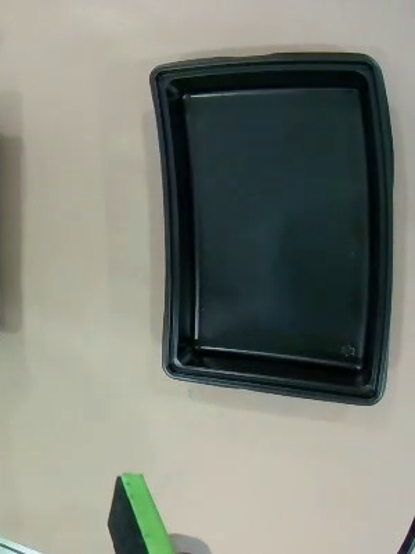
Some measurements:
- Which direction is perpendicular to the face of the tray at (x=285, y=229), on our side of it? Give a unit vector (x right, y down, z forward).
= [-0.23, 0.12, -0.97]
